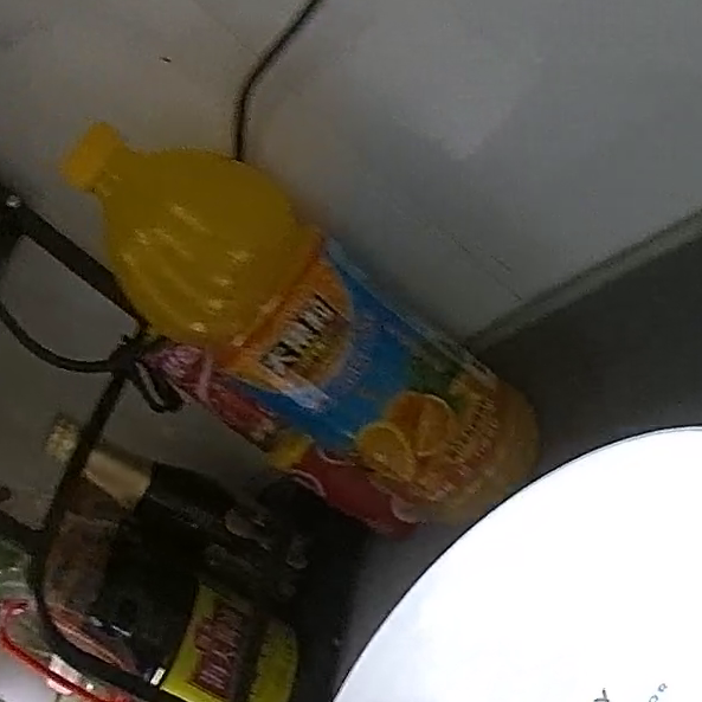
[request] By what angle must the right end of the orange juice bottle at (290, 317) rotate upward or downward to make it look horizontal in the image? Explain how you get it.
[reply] Ends: right (516, 489); left (77, 141)
Result: Turn it upward by 38°.
